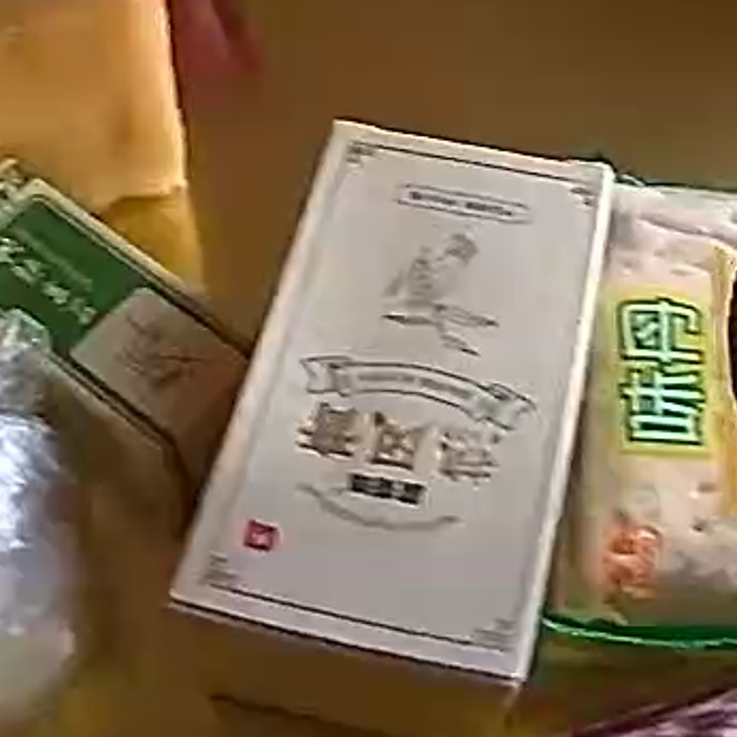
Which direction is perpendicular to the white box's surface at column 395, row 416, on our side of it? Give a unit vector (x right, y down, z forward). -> x=-0.01, y=-0.49, z=-0.87
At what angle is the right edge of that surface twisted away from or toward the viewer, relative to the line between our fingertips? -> 2° toward.
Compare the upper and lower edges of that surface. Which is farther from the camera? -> Upper.
